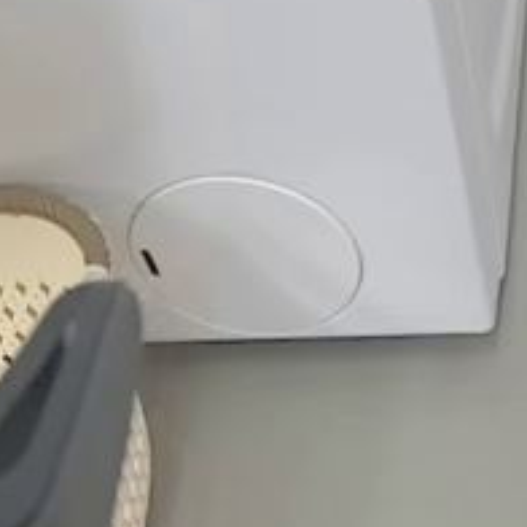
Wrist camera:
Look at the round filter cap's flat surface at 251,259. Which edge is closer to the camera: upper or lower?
Upper.
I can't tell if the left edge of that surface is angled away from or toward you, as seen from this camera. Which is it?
Away.
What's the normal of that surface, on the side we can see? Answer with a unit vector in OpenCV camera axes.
x=-0.18, y=0.74, z=-0.65
